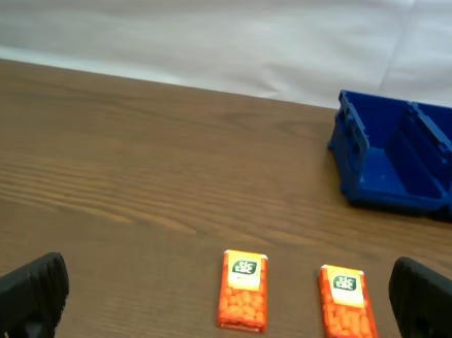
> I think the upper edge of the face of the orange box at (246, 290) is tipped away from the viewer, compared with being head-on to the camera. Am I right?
Yes
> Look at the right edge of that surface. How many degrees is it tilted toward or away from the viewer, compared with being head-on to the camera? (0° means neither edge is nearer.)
6° away from the viewer
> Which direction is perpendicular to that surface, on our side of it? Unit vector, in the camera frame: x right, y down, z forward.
x=0.05, y=-0.75, z=-0.66
